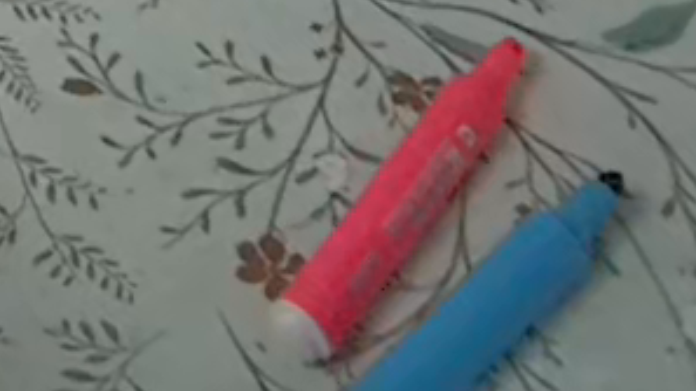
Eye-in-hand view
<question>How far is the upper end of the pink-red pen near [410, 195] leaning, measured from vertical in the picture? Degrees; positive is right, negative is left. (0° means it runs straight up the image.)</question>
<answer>37</answer>
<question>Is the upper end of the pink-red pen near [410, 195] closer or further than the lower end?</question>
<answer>further</answer>
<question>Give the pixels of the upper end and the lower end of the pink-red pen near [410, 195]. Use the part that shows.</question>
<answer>[522, 46] and [299, 343]</answer>
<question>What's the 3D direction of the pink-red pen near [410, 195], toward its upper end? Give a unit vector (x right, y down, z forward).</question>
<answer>[0.52, -0.65, 0.55]</answer>
